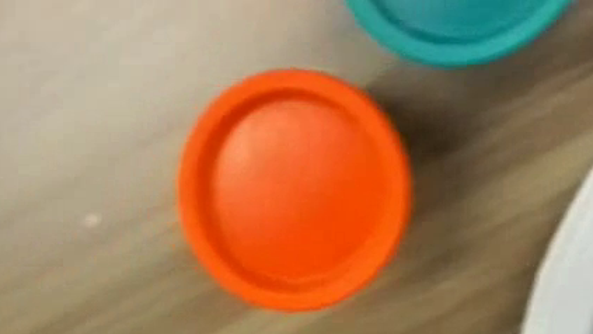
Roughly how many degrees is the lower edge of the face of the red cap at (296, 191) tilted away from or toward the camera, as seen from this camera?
away by 7°
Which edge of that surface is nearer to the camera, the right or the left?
right
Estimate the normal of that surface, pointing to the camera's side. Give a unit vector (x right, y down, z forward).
[-0.24, 0.10, -0.96]
